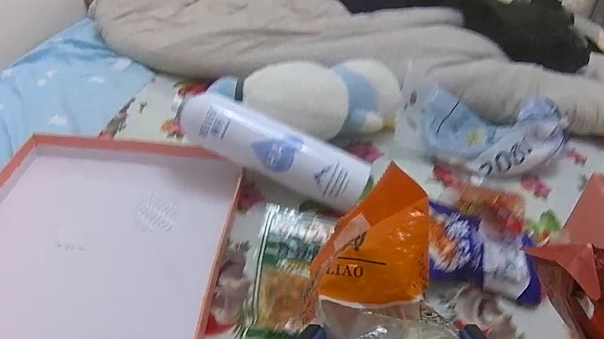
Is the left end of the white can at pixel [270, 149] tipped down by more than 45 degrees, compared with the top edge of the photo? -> No
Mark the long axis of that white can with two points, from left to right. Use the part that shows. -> [178, 107] and [363, 192]
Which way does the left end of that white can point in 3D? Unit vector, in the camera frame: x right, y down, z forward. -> [-0.91, -0.42, 0.02]
